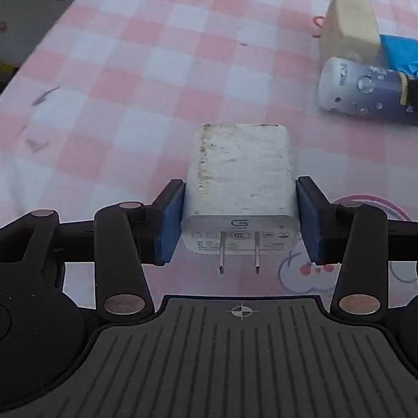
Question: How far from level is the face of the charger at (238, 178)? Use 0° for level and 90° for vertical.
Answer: 16 degrees

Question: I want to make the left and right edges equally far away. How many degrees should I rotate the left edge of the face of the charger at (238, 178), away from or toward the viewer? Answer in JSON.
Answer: {"turn": "toward", "degrees": 2}

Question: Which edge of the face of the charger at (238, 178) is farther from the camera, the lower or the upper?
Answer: the upper edge

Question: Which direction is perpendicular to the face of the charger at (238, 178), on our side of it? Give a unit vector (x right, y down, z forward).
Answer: x=-0.08, y=-0.59, z=-0.81

